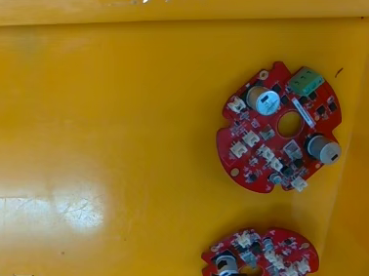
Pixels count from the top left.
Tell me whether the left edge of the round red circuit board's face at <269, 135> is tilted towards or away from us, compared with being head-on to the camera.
Towards us
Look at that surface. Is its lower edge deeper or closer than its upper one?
Deeper
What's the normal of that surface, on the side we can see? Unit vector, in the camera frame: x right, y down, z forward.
[0.31, 0.35, -0.88]
